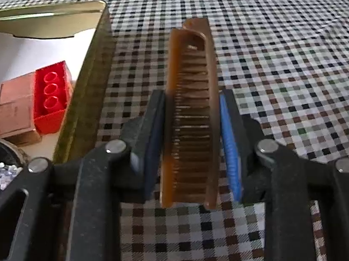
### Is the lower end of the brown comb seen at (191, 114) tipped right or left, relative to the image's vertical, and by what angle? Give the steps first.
Ends: lower (191, 208); upper (191, 18)
Result: 0 degrees

